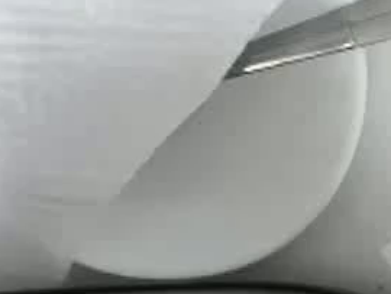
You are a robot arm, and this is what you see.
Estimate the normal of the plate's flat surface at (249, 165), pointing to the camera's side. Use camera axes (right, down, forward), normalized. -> (-0.50, 0.17, -0.85)
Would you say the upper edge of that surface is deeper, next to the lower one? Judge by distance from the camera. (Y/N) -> N
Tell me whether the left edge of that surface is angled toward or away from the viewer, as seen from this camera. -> away from the viewer
